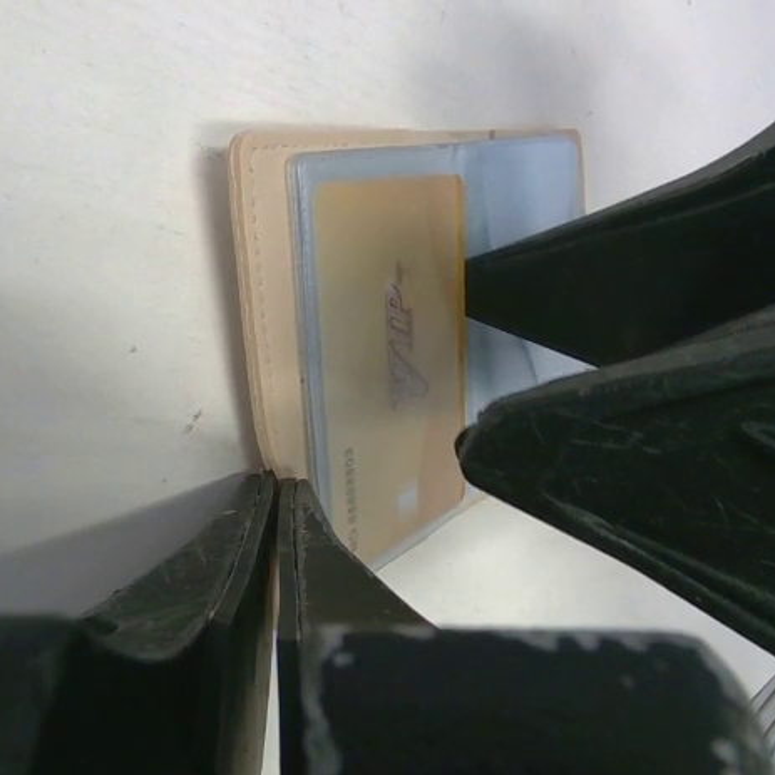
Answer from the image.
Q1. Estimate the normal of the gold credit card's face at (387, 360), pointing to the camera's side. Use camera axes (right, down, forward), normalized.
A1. (0.80, 0.11, -0.59)

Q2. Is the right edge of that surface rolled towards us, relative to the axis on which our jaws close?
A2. No

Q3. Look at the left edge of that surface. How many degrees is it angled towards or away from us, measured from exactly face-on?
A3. Towards by 53°

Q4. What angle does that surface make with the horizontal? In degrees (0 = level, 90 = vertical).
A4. 3°

